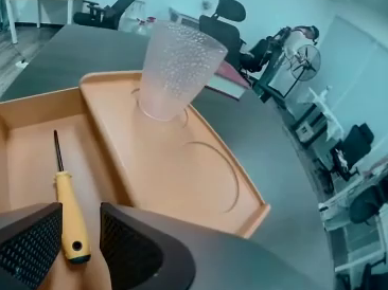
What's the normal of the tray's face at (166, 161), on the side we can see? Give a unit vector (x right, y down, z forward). (0.54, -0.57, -0.62)
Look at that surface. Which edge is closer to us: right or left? Left.
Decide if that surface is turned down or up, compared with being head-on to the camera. Up.
